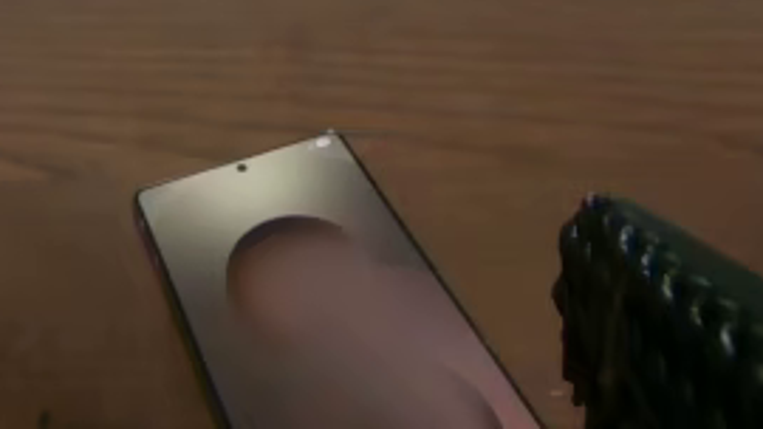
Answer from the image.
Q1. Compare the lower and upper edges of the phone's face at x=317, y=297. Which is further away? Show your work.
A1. Normal (right, down, forward): (0.09, -0.63, -0.77)
Result: the upper edge

